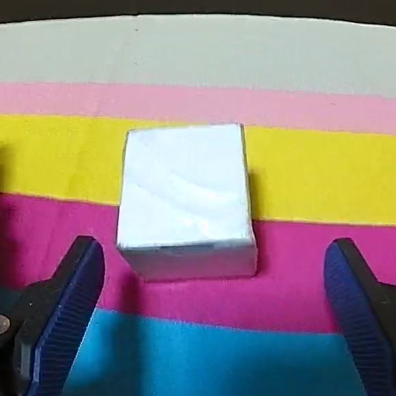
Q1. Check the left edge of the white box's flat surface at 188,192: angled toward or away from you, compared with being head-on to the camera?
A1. away

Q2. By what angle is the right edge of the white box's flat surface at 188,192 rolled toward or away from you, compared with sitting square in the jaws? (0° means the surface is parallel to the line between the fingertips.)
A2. 5 deg toward

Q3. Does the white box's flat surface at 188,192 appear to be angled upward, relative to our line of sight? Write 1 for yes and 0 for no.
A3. 1

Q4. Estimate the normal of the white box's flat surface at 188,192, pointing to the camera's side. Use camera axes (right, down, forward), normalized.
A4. x=-0.11, y=-0.44, z=-0.89

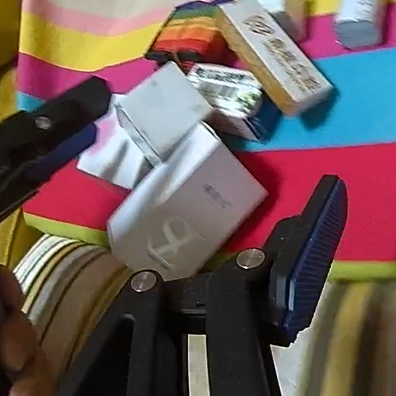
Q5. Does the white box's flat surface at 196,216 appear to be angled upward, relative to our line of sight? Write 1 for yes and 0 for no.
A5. 0

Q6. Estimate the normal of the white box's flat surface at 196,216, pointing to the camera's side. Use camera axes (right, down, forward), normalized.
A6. x=0.25, y=0.35, z=-0.90

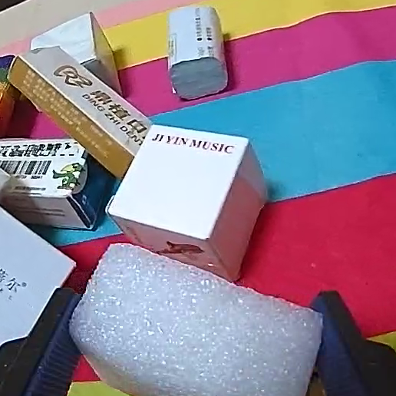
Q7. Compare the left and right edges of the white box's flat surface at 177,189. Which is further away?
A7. left

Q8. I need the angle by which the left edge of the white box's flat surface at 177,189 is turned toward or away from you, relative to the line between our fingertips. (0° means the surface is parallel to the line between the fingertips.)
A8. 16 deg away

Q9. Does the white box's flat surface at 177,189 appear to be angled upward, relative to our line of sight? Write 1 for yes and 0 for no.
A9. 1

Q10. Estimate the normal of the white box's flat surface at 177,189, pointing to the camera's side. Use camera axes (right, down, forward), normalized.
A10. x=-0.26, y=-0.50, z=-0.83

